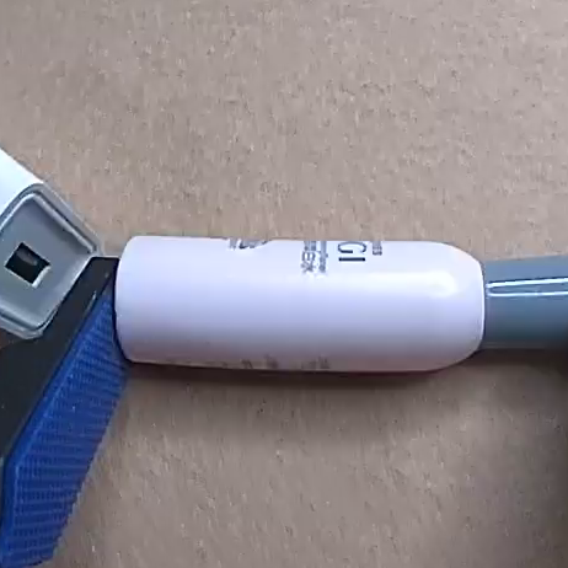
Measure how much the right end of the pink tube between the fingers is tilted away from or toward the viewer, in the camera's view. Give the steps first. Ends: right x=487, y=313; left x=114, y=295
Axis, left to right (right, down, forward): [0.99, 0.05, -0.09]
Result: 4 deg toward the viewer
